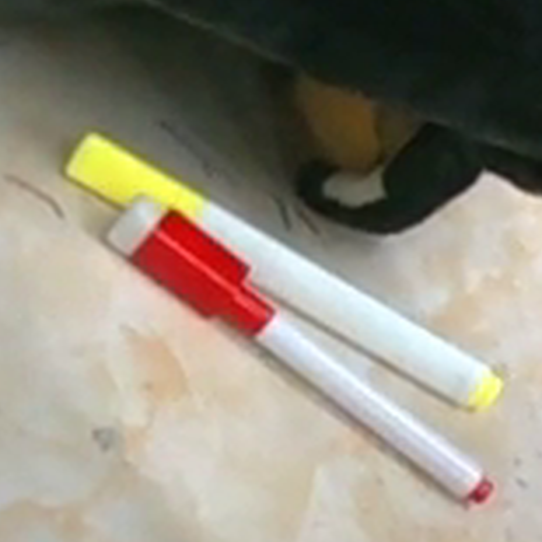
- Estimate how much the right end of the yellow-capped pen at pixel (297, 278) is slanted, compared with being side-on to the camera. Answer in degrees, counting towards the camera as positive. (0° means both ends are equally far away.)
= -16
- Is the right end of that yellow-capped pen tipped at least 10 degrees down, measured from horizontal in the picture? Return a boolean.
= True
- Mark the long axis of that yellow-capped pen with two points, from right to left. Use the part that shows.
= (493, 404) and (80, 139)
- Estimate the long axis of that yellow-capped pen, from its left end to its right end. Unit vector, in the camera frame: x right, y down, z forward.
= (0.81, 0.52, 0.26)
